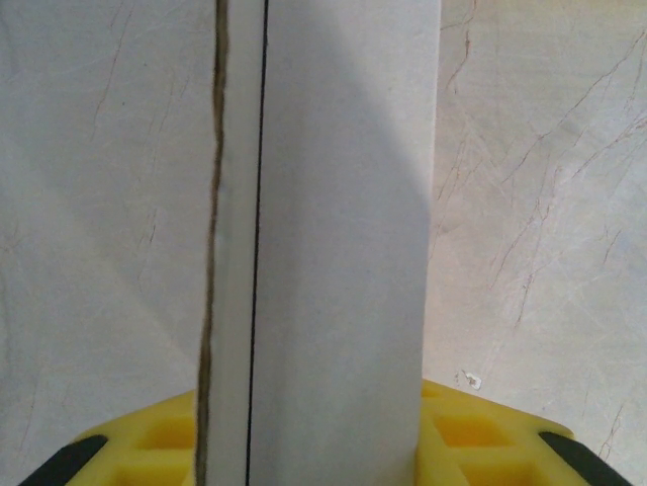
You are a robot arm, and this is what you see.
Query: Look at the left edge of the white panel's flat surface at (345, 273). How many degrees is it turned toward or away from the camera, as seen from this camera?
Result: toward the camera by 5 deg
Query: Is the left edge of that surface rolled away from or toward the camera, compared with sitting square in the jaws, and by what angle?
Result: toward the camera by 1 deg
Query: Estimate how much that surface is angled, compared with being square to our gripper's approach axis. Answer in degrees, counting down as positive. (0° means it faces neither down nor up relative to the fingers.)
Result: -26
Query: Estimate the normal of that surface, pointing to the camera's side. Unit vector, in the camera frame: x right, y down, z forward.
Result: [0.03, 0.00, -1.00]
